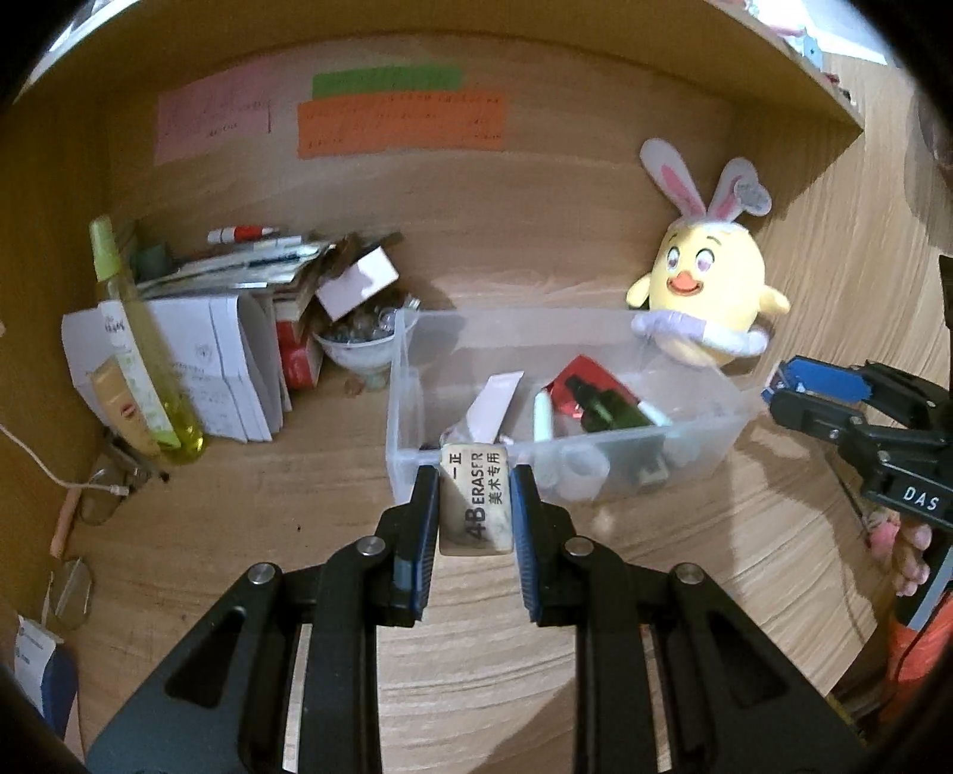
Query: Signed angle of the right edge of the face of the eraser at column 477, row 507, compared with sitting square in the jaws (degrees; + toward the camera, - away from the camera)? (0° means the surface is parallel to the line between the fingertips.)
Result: -1
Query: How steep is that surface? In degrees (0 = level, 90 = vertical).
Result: 16°
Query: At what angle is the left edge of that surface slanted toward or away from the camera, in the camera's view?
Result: 2° toward
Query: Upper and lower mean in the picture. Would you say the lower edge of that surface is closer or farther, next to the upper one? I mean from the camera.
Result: Closer
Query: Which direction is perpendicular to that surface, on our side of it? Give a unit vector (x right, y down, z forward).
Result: (0.04, -0.58, -0.81)
